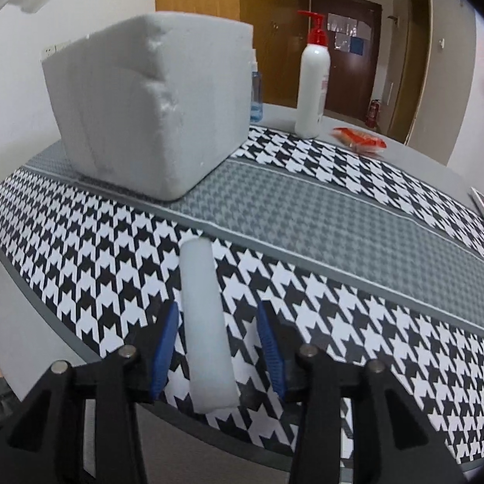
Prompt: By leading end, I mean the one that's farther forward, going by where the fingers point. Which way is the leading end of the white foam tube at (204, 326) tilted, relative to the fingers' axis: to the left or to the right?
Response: To the left

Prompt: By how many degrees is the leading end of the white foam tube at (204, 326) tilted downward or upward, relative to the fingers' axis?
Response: Upward by 36 deg

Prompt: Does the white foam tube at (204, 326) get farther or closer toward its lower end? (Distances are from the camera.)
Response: Closer

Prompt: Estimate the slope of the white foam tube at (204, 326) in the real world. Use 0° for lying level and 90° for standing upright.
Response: 3 deg

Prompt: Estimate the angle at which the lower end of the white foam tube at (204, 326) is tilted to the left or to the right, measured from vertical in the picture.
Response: To the right by 8 deg

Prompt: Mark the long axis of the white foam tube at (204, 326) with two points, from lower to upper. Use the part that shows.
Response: (216, 411) and (193, 238)

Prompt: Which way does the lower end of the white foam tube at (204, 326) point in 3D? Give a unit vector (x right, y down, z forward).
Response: [0.21, 0.76, -0.62]

